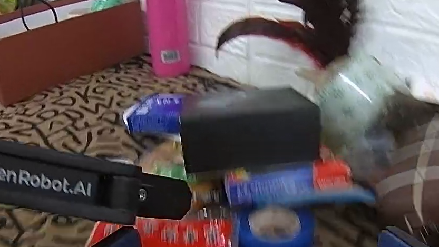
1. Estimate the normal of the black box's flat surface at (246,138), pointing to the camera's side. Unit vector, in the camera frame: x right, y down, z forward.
[0.03, 0.20, -0.98]
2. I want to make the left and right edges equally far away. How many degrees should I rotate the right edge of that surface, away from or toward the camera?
Turn it toward the camera by 6 deg.
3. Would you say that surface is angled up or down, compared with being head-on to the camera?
Down.
